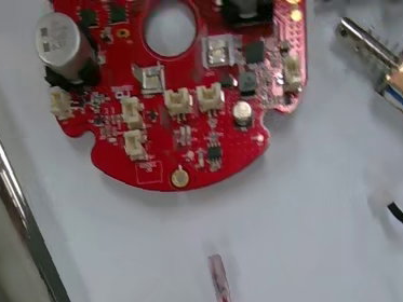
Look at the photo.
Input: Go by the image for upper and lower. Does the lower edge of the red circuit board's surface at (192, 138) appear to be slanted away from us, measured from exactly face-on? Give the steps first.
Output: Normal (right, down, forward): (-0.14, -0.25, -0.96)
Result: No
